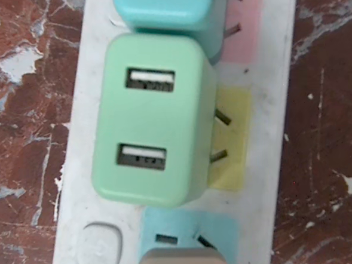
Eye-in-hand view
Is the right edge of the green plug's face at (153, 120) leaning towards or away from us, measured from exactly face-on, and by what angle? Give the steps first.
Normal (right, down, forward): [-0.16, -0.05, -0.99]
Result: Towards by 13°.
